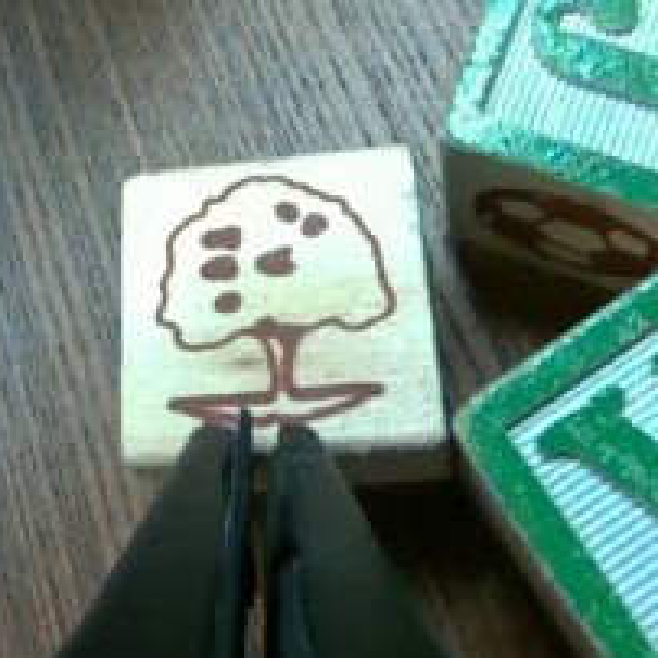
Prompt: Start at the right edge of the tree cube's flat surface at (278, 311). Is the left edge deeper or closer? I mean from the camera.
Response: Deeper.

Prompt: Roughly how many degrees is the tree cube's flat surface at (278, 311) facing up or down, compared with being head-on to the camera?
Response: Up by 14 degrees.

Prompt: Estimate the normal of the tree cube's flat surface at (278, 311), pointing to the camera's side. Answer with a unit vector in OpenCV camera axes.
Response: x=-0.12, y=-0.22, z=-0.97

